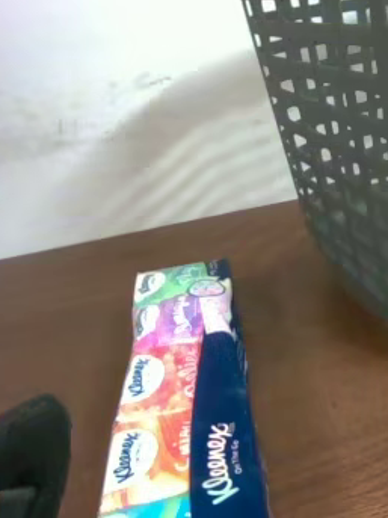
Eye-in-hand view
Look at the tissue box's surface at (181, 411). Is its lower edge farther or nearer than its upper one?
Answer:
Nearer
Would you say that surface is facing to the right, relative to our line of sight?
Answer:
Nope
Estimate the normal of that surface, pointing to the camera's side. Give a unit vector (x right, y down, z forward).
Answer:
x=-0.24, y=-0.84, z=-0.49
